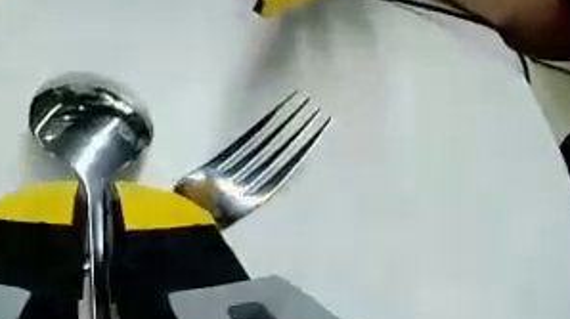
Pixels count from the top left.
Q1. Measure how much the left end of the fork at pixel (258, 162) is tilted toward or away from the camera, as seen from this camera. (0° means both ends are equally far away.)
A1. Toward by 42 degrees

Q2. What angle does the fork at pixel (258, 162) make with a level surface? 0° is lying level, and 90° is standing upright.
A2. 1 degree

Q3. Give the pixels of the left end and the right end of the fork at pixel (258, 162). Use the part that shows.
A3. (194, 216) and (316, 103)

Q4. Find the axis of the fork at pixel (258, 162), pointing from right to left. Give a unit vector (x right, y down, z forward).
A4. [-0.51, 0.53, -0.68]

